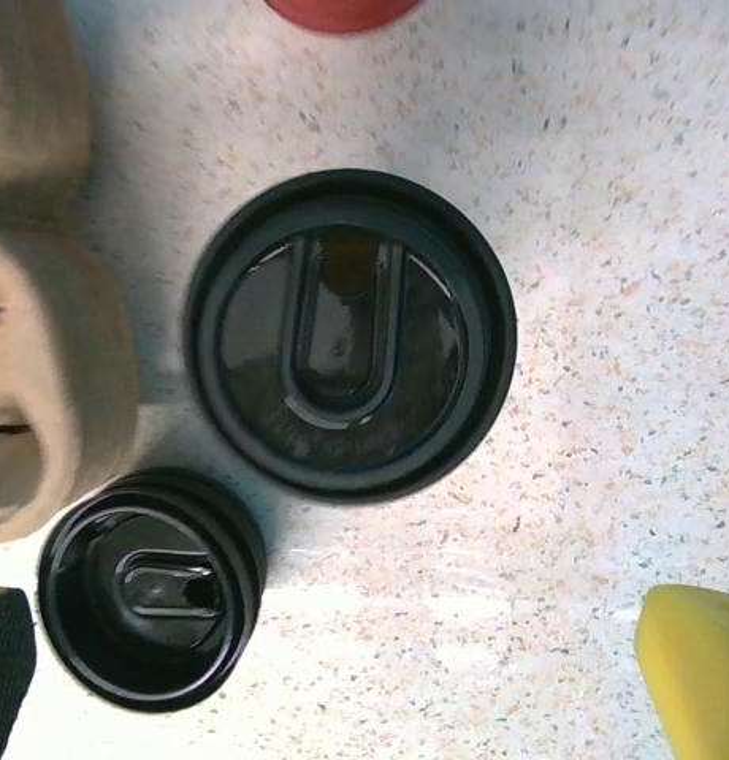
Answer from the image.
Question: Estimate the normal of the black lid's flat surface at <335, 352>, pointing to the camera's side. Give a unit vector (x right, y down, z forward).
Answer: x=-0.06, y=0.19, z=-0.98

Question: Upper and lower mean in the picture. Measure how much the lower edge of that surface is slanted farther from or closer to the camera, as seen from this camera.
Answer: 8 deg farther from the camera.

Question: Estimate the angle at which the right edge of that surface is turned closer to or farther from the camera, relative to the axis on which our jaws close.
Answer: 7 deg closer to the camera.

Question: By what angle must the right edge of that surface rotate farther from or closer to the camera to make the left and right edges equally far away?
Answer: Turn it 6 deg farther from the camera.

